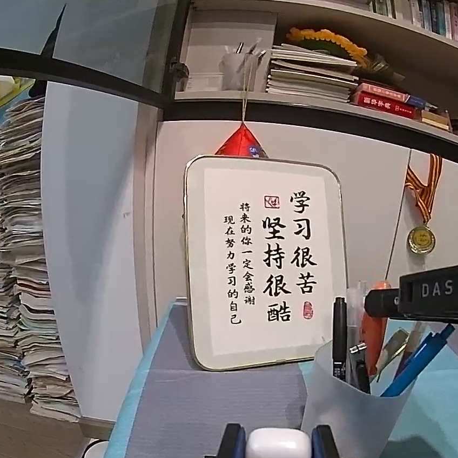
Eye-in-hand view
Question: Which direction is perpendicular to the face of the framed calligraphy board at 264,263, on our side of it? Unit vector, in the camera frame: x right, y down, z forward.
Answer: (0.22, -0.24, -0.94)

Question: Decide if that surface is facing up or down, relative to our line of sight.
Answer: Up

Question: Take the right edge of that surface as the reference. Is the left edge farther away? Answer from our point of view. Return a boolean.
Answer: False

